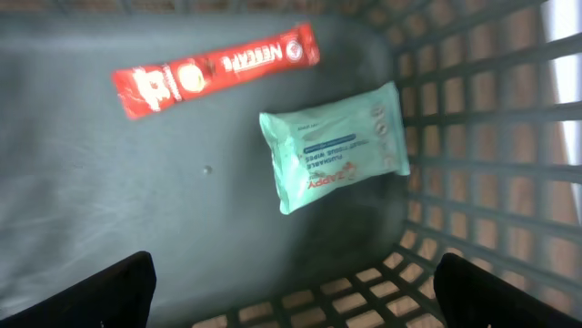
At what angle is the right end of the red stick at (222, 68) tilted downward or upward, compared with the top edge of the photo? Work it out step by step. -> Ends: right (317, 41); left (119, 99)
Result: upward by 16°
